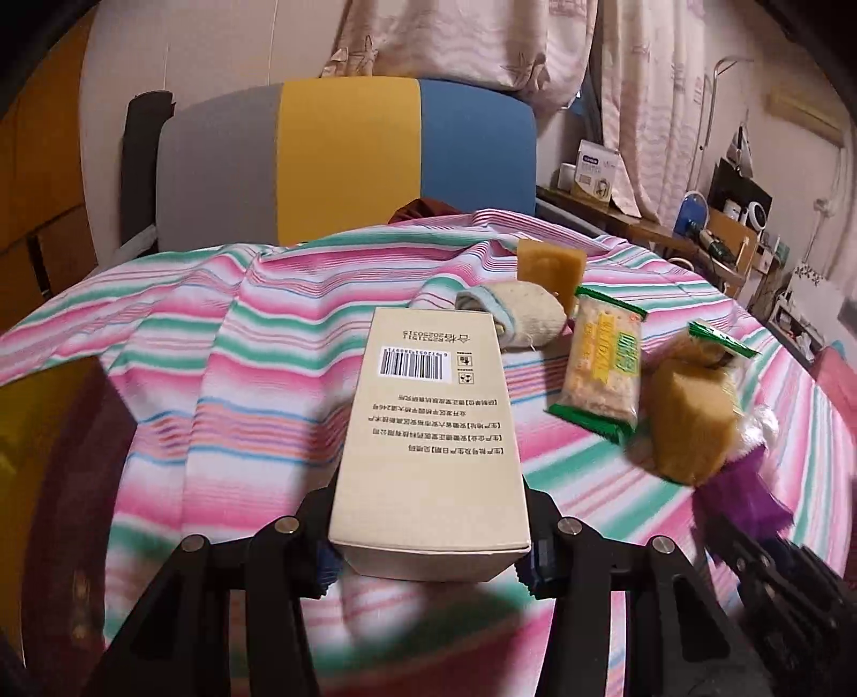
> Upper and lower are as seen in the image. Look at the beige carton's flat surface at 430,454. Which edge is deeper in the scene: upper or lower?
Upper
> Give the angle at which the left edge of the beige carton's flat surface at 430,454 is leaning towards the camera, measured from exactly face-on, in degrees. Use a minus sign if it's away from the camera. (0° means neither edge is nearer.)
6
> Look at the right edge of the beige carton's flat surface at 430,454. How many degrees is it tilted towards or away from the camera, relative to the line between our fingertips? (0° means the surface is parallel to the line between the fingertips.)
4 degrees away
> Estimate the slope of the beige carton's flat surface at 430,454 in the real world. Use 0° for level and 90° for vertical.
4 degrees
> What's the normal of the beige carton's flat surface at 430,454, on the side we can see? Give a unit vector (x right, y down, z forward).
(0.09, -0.75, -0.65)
